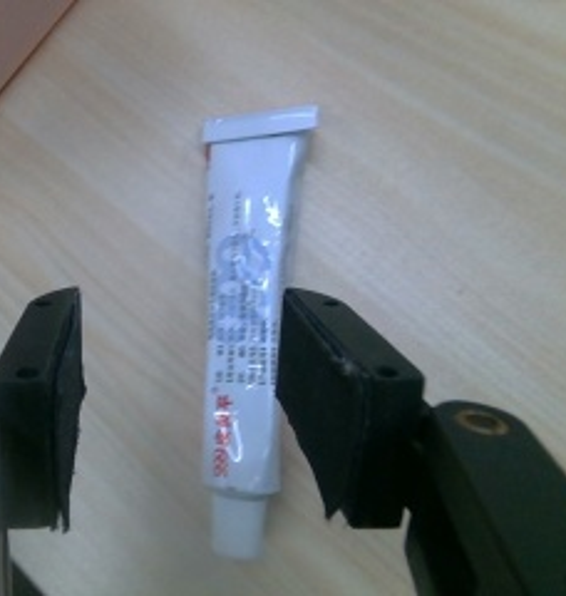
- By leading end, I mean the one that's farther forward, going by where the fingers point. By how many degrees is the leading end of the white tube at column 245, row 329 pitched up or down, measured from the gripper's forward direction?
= 65 degrees up
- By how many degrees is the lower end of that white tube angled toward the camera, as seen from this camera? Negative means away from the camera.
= 6
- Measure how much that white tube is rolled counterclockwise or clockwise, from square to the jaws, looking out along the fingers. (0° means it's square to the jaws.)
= 4 degrees clockwise
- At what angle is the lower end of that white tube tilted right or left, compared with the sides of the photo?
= 2 degrees left
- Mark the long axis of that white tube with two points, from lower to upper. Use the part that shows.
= column 237, row 558 and column 252, row 109
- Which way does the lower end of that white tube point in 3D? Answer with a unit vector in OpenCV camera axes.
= x=-0.02, y=0.99, z=-0.15
